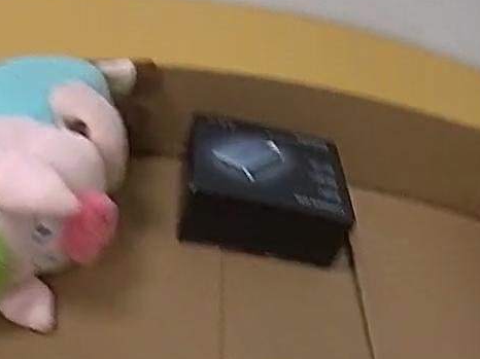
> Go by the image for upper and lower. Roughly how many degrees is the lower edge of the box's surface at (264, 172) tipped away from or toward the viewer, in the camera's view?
Toward by 54 deg
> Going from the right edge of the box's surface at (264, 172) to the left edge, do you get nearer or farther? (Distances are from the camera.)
Nearer
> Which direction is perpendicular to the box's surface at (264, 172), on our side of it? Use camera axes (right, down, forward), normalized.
[0.24, -0.78, -0.58]
